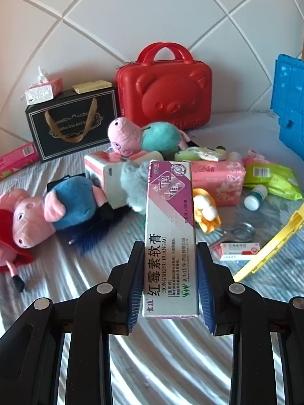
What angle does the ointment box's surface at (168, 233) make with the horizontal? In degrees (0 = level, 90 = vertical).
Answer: 17 degrees
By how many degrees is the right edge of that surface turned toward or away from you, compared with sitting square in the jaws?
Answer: away by 3 degrees
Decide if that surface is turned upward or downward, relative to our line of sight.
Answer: up
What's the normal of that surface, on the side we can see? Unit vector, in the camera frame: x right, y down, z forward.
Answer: (-0.01, -0.49, -0.87)
